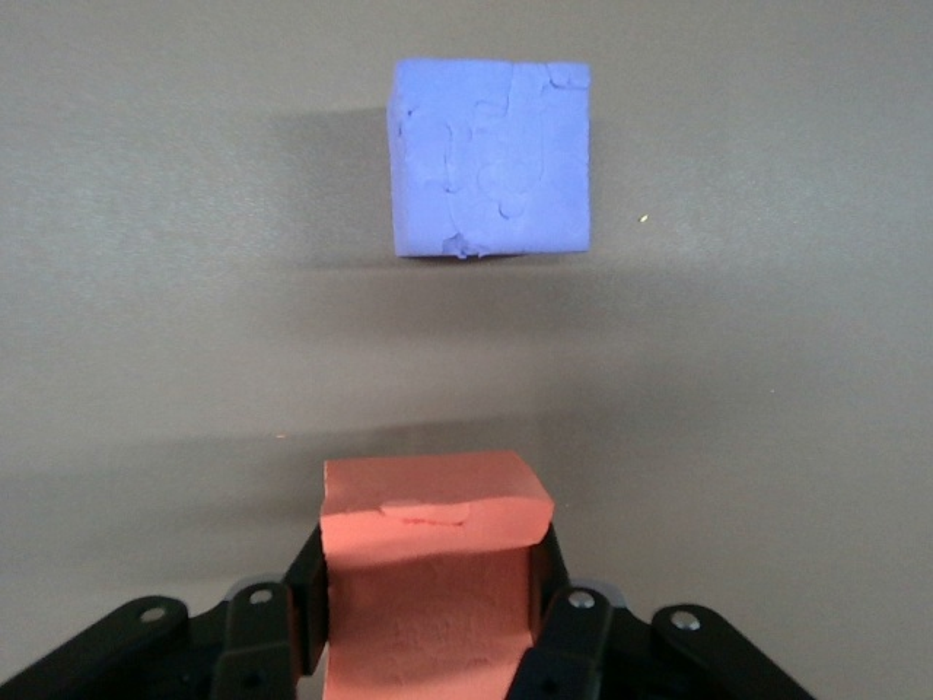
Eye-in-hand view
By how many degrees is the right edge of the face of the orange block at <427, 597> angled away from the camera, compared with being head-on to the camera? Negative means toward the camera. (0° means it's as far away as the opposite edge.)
5
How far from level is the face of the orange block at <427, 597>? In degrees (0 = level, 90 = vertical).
5 degrees
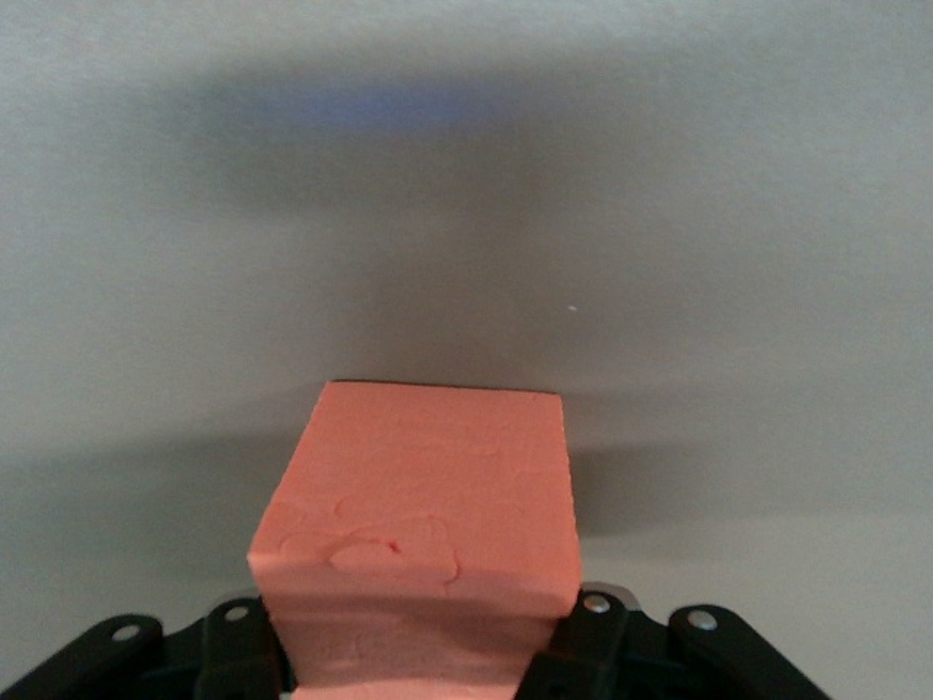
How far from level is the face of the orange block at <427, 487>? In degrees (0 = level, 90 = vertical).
86 degrees
